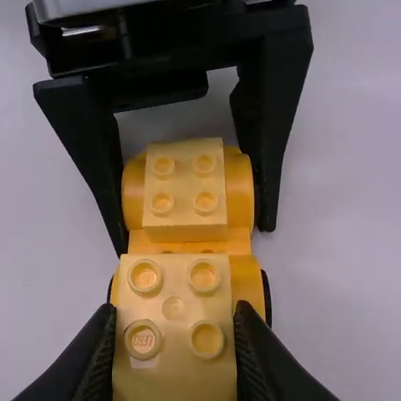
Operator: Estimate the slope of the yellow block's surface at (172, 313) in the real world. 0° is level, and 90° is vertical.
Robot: 4°
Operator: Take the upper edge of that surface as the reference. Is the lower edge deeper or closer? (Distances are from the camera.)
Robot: closer
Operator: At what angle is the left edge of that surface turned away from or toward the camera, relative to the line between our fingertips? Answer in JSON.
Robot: {"direction": "away", "degrees": 2}
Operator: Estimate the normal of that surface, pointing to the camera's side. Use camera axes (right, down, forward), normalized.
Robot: x=0.01, y=-0.48, z=-0.88
